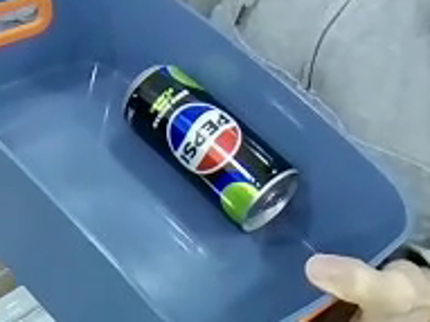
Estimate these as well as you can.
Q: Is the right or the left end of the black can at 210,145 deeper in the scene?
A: The left end.
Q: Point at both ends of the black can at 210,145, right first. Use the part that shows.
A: 282,210 and 134,82
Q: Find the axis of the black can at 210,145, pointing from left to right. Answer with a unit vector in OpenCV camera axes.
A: x=0.70, y=0.62, z=-0.34
